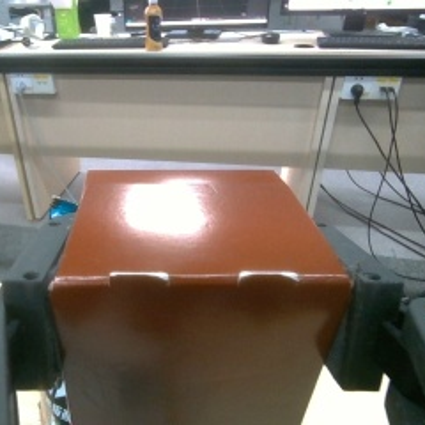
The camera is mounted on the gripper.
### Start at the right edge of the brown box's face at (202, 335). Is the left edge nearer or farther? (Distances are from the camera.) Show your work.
Normal (right, down, forward): (0.17, 0.51, -0.84)
Result: nearer

